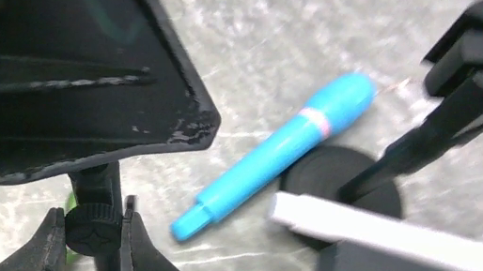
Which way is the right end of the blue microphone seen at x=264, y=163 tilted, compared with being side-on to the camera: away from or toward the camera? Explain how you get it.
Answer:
Ends: right x=370, y=80; left x=173, y=234
Axis, left to right (right, down, forward): (0.73, -0.59, 0.35)
Result: away
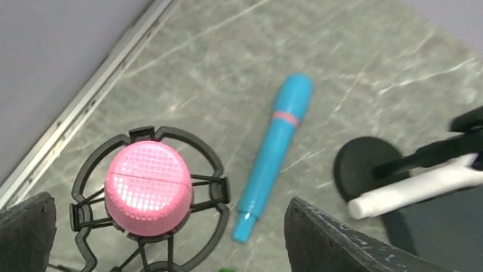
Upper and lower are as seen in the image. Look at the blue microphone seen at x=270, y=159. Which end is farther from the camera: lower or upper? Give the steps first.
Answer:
Ends: upper x=302, y=74; lower x=238, y=241
Axis, lower to upper (right, down, forward): (0.35, -0.89, 0.29)
Result: upper
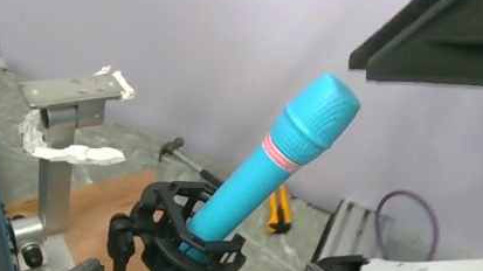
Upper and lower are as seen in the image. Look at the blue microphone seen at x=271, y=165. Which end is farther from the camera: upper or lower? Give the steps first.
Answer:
Ends: upper x=347, y=87; lower x=198, y=238
Axis, lower to upper (right, down, forward): (0.63, -0.69, -0.37)
Result: lower
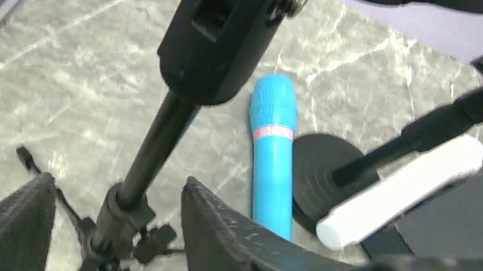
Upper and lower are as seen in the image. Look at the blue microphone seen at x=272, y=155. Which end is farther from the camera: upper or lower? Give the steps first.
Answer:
Ends: upper x=273, y=73; lower x=271, y=239
Axis, lower to upper (right, down, forward): (0.04, -0.91, 0.41)
Result: upper
